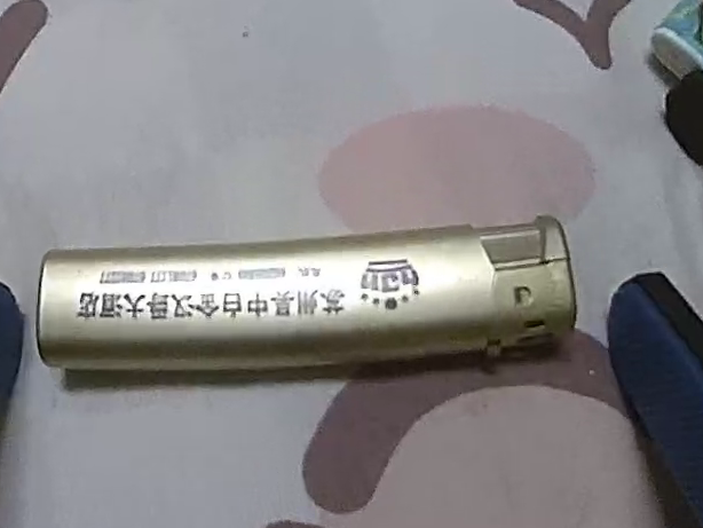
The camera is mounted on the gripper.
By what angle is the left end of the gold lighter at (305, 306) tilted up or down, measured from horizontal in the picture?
down by 4°
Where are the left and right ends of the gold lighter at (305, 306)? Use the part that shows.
(36, 313) and (573, 276)
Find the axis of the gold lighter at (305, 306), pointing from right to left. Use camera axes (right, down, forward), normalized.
x=-1.00, y=0.08, z=-0.05
